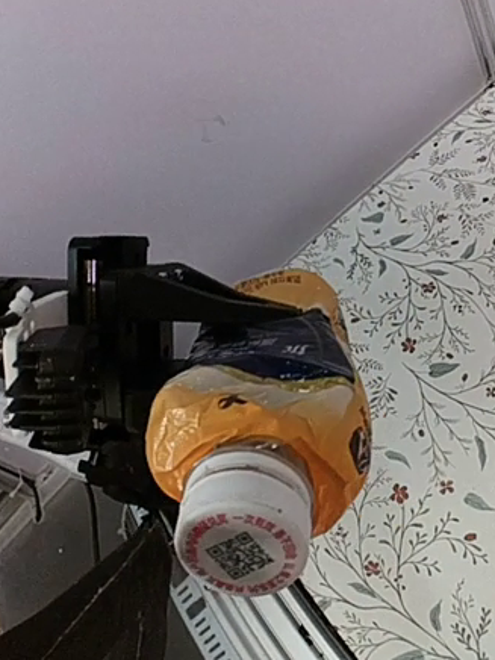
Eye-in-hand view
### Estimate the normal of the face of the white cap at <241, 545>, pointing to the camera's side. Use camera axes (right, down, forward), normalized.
[-0.08, 0.35, -0.93]

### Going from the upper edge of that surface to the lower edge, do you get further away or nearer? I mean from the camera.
further away

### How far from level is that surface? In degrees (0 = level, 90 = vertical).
59°

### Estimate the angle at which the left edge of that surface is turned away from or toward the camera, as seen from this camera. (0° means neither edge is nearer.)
away by 5°

